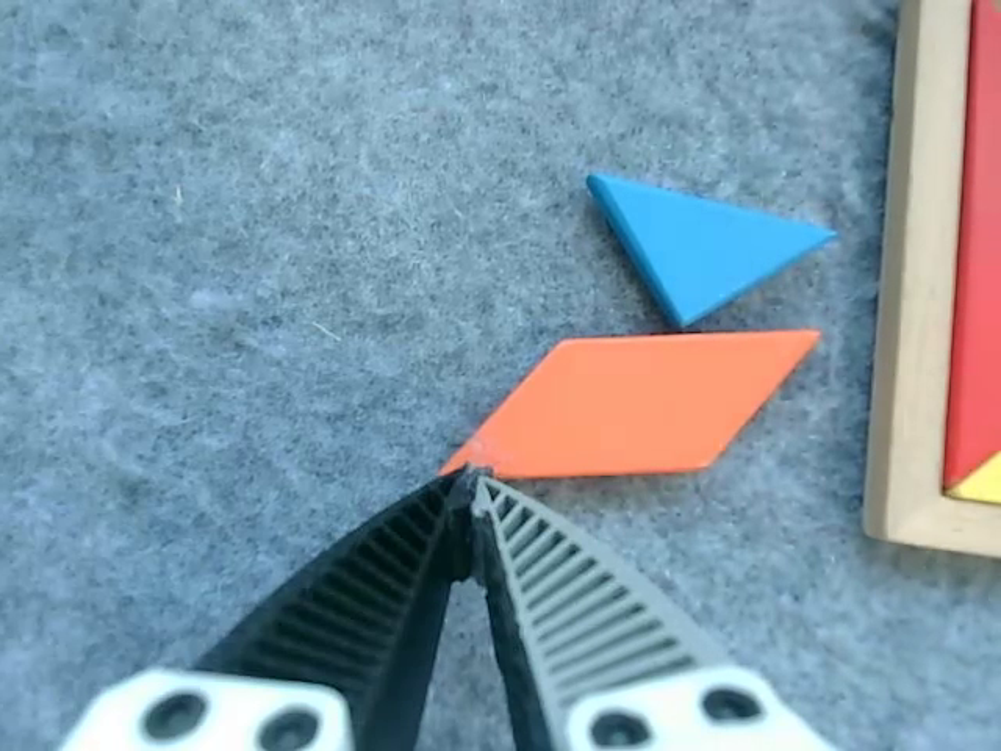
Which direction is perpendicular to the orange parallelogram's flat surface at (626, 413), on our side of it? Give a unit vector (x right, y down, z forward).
x=-0.02, y=-0.10, z=-0.99
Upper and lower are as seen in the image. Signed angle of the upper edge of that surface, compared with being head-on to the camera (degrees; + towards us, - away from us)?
-3
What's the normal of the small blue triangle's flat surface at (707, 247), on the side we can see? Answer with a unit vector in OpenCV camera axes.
x=-0.02, y=-0.04, z=-1.00
